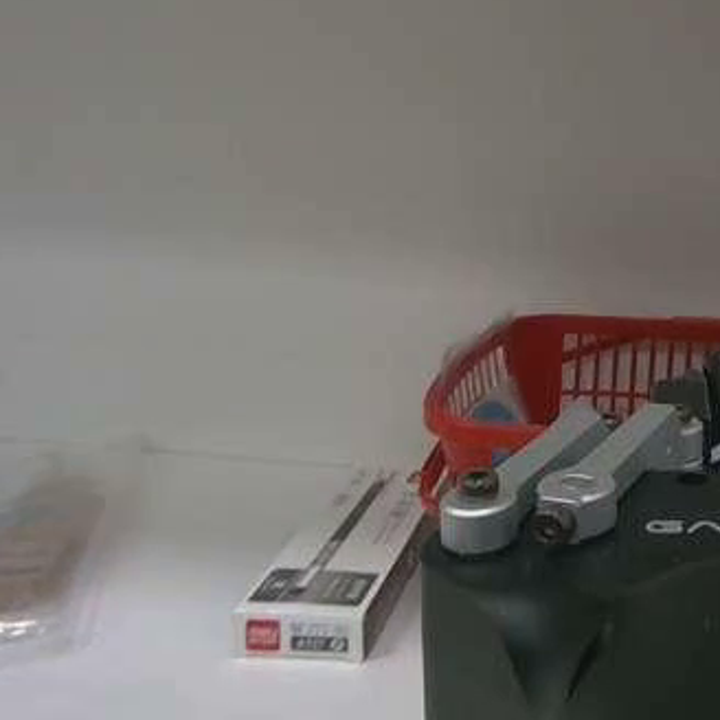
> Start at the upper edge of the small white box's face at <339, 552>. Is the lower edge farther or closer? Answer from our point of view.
closer
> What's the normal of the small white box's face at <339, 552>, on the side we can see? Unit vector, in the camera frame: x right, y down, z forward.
(-0.02, -0.95, -0.32)
